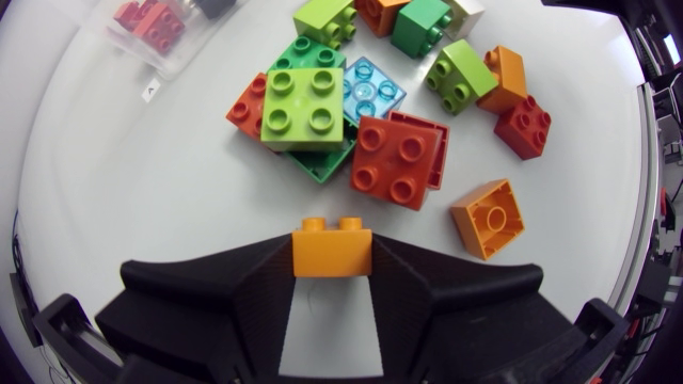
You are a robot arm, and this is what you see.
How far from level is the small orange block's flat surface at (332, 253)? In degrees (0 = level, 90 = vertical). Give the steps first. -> Normal (right, down, forward): x=0.02, y=0.02, z=-1.00
Up: x=-0.01, y=-0.04, z=-1.00
Result: 4 degrees
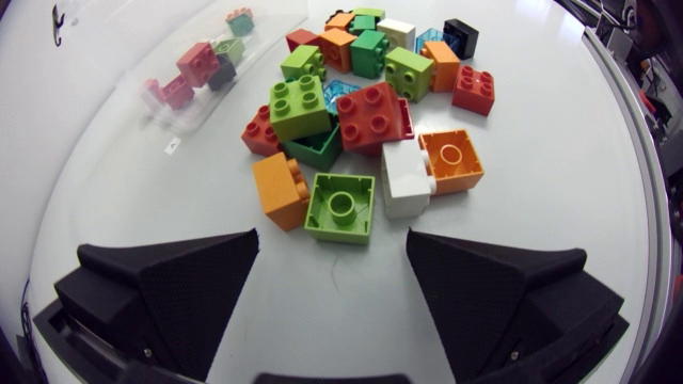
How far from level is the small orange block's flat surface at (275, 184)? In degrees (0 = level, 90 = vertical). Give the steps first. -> Normal (right, down, forward): x=-0.14, y=-0.41, z=-0.90
Up: x=-0.12, y=-0.42, z=-0.90
Result: 1 degree
